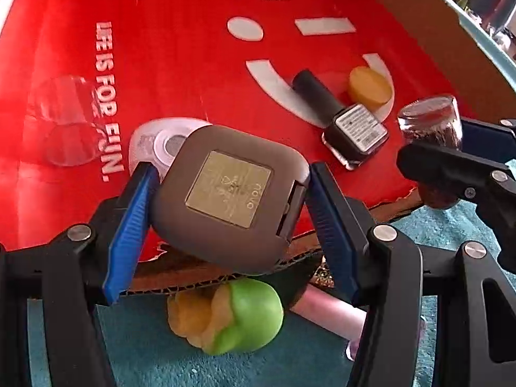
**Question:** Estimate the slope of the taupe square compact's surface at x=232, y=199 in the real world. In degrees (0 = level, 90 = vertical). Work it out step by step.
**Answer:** Normal (right, down, forward): x=0.08, y=-0.25, z=-0.96
Up: x=0.23, y=-0.39, z=-0.89
Result: 12 degrees.

